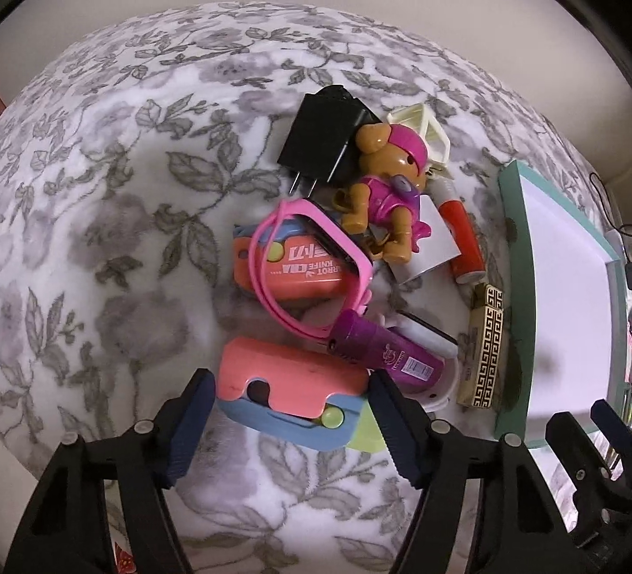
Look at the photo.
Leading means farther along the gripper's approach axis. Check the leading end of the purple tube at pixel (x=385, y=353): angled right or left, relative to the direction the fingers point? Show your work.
Ends: right (x=437, y=382); left (x=333, y=325)
Axis, left to right (right, down, forward): [0.76, 0.46, 0.45]
Fingers: [-0.11, -0.21, 0.97]
Result: right
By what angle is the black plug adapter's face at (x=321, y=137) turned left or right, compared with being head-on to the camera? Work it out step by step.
Normal (right, down, forward): [-0.36, 0.18, -0.92]
Result: left by 21°
